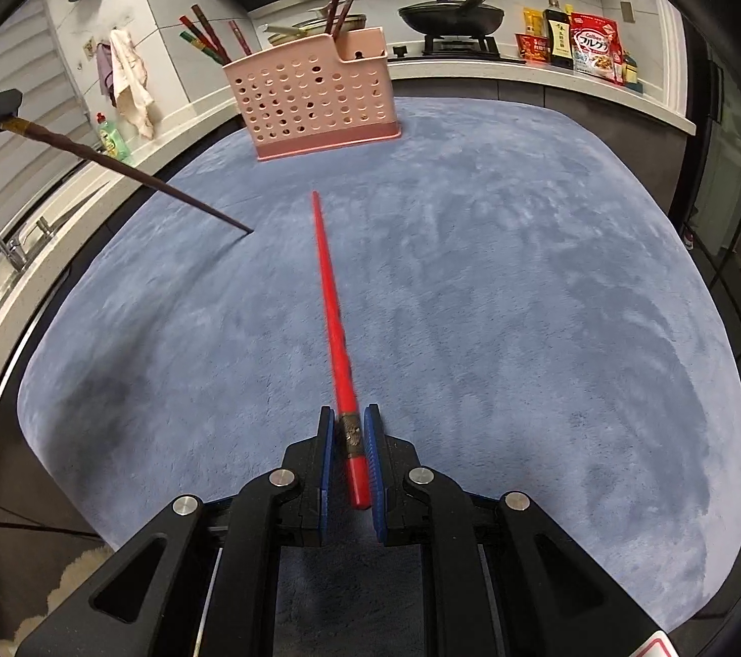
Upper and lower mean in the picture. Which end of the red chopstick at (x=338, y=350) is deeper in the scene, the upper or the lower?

the upper end

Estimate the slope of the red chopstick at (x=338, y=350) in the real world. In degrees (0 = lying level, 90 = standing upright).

1 degree

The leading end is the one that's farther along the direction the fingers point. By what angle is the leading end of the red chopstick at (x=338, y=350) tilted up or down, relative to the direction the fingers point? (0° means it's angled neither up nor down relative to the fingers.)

37 degrees up

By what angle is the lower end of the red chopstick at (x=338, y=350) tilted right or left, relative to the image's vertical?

9 degrees right

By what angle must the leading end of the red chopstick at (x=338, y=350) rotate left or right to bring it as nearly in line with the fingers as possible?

turn it 10 degrees right

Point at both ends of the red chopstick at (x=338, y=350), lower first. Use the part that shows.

(x=363, y=510) and (x=314, y=191)

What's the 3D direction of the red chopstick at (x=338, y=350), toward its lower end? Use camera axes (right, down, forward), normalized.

(0.18, 0.76, -0.63)

